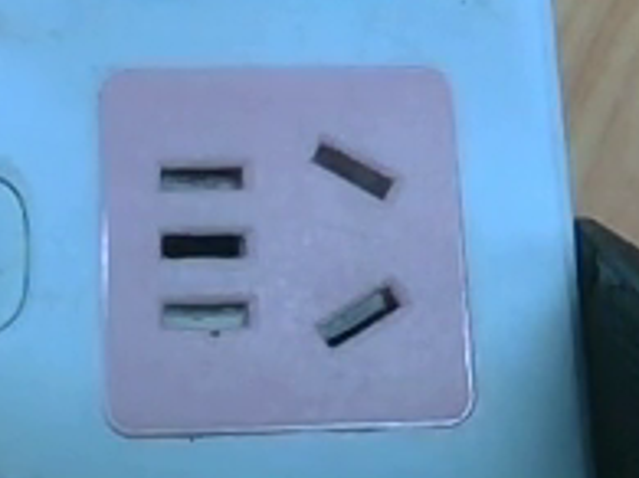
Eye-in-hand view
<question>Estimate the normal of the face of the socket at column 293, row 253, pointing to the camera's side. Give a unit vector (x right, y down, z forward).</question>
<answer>x=0.17, y=-0.15, z=-0.97</answer>
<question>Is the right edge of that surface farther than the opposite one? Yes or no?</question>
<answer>Yes</answer>
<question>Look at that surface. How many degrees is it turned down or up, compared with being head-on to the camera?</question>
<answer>8° up</answer>
